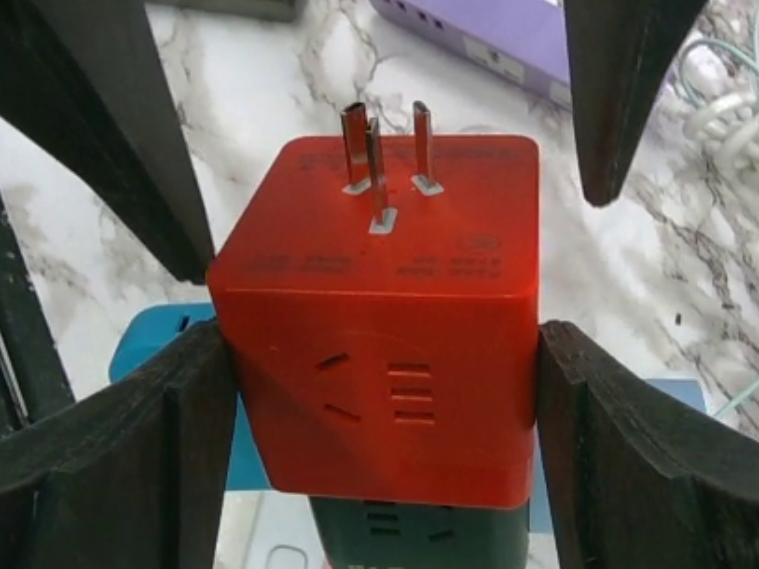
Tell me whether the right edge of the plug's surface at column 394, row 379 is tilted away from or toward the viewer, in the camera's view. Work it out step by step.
Normal (right, down, forward): x=-0.17, y=0.61, z=-0.78
Result: toward the viewer
